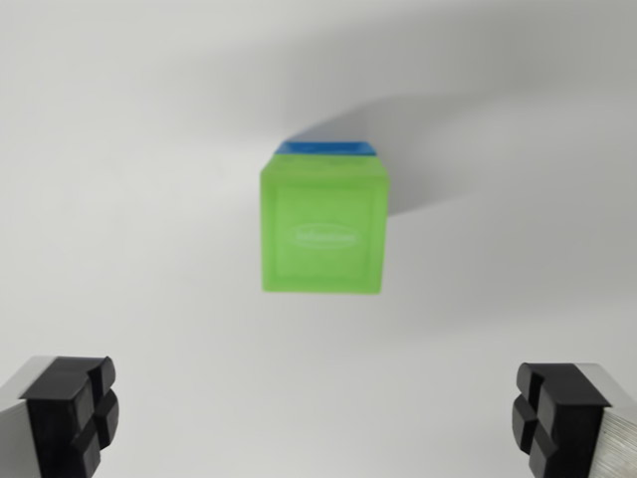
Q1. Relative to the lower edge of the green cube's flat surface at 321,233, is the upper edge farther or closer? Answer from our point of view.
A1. Closer.

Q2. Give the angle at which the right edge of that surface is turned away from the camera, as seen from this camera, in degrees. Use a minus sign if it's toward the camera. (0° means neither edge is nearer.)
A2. 0

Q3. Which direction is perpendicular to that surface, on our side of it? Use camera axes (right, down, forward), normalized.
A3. (-0.01, 0.30, -0.95)

